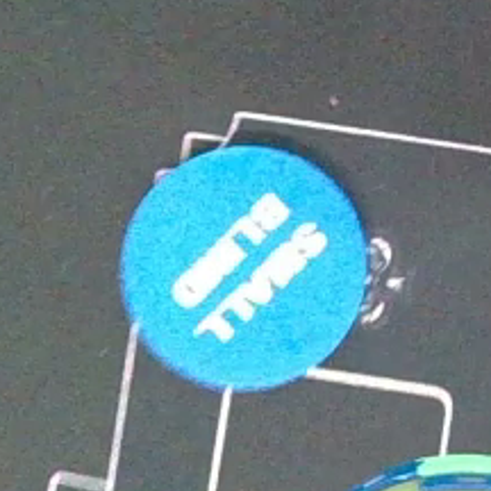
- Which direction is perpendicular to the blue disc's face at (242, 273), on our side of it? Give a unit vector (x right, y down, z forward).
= (-0.24, -0.02, -0.97)
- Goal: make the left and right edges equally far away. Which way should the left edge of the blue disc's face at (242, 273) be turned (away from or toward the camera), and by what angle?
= Turn it toward the camera by 14°.
